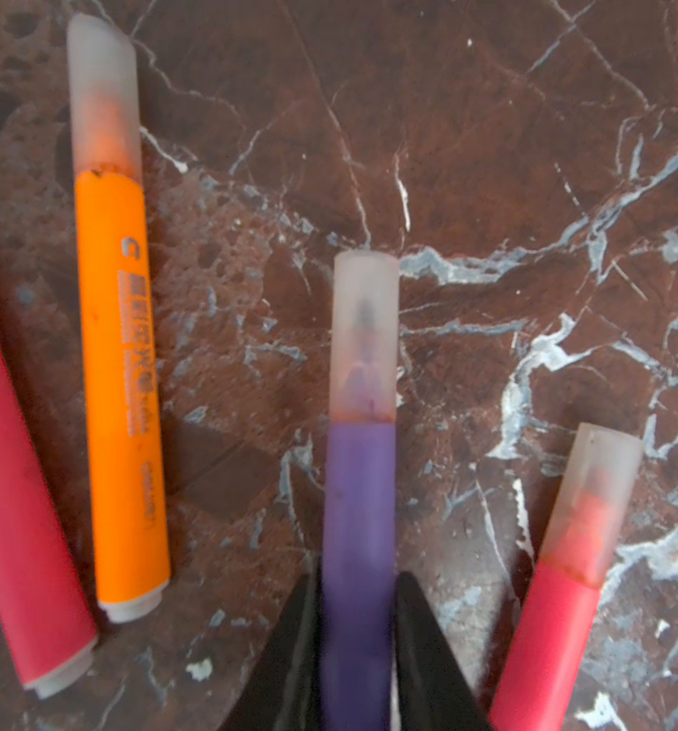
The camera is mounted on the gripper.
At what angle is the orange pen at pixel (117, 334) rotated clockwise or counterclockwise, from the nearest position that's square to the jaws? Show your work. Ends: upper (97, 18); lower (135, 619)
Axis, lower to upper (right, down, forward): [-0.10, -0.99, 0.06]
Fingers: [0.03, -0.45, 0.89]
Result: 6 degrees CCW
